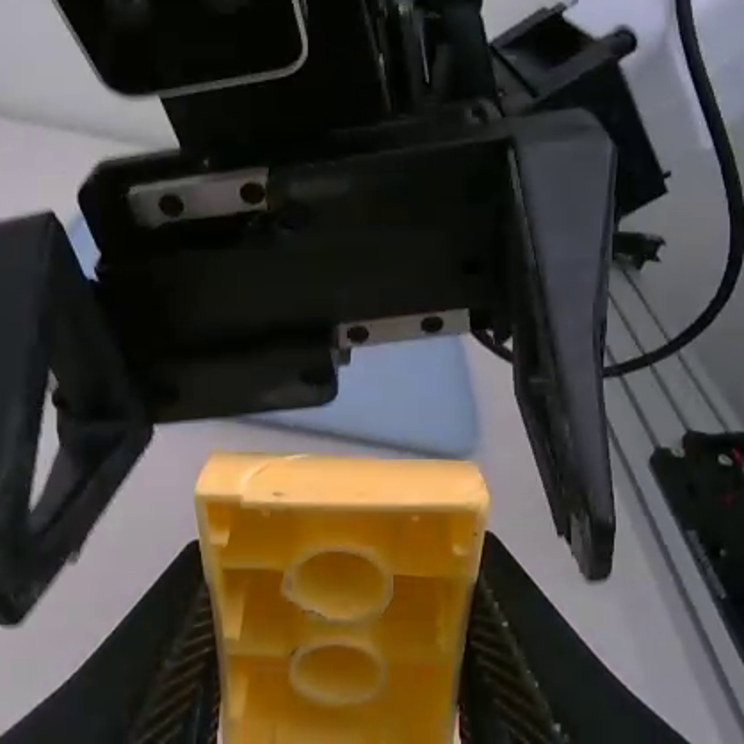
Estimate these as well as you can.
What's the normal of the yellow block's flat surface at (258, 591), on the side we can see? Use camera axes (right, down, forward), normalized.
[-0.01, 0.45, -0.89]
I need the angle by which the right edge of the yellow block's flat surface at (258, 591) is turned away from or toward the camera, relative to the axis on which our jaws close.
Toward the camera by 3°
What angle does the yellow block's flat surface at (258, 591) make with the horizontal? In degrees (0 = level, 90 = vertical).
79°
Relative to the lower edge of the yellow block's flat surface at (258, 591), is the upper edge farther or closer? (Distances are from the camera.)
Closer
